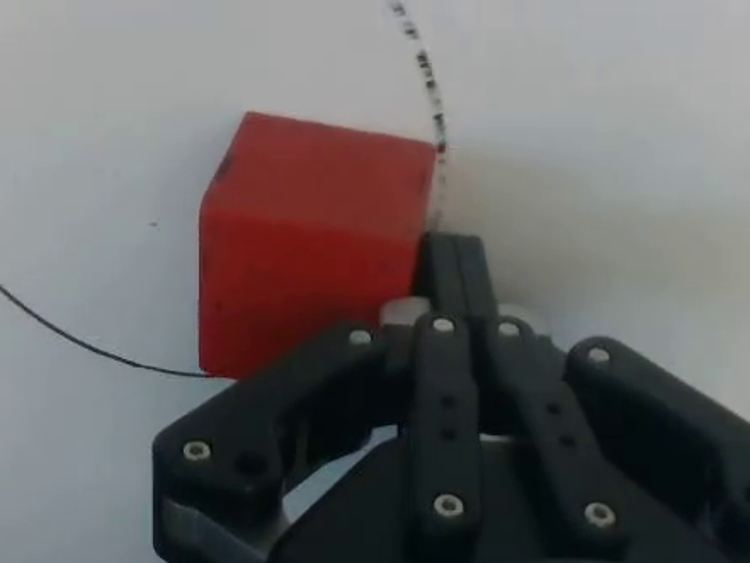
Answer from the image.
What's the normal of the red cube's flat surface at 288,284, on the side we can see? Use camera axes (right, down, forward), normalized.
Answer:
x=-0.10, y=0.42, z=-0.90
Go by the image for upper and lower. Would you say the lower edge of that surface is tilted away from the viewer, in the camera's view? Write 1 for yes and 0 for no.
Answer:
1
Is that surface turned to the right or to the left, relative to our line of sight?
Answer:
left
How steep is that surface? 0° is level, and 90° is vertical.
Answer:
11 degrees
